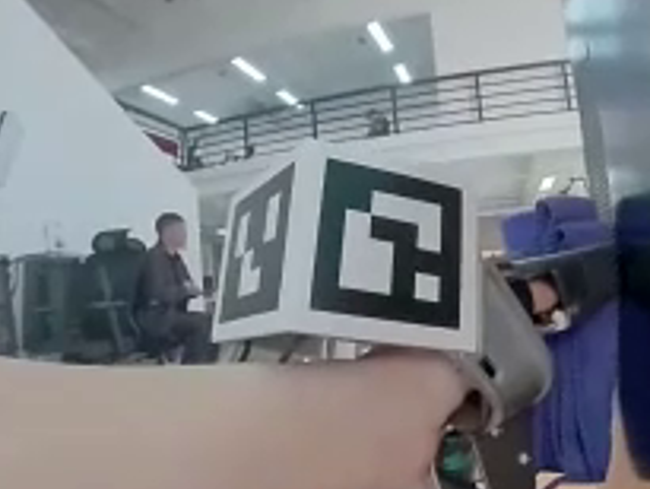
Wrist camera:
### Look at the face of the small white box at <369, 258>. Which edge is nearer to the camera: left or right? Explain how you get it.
Normal (right, down, forward): [0.28, -0.27, -0.92]
Result: the left edge

